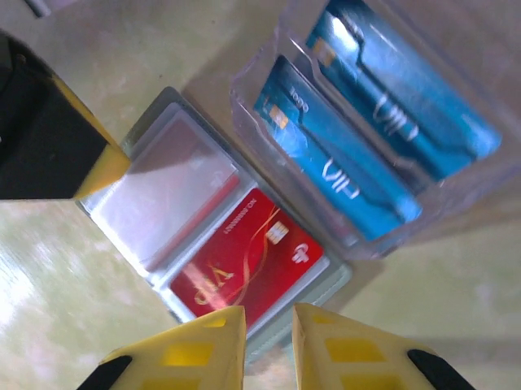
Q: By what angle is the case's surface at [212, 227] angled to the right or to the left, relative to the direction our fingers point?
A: 15° left
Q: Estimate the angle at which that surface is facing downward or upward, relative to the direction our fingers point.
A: 23° up
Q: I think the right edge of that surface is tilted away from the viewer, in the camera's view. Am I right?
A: no
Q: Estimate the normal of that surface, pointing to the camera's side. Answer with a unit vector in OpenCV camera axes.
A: x=-0.25, y=0.03, z=-0.97
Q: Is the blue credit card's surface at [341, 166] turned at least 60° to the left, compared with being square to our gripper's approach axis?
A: no
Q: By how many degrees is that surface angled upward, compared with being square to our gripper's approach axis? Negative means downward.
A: -10
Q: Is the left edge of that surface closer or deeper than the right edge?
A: deeper
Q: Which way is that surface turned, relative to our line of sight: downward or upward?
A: down
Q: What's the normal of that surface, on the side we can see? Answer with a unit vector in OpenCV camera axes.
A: x=-0.68, y=0.44, z=-0.59
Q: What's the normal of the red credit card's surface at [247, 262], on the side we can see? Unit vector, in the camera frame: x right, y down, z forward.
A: x=-0.27, y=0.02, z=-0.96
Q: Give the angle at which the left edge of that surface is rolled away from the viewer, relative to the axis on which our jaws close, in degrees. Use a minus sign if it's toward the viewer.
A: 14
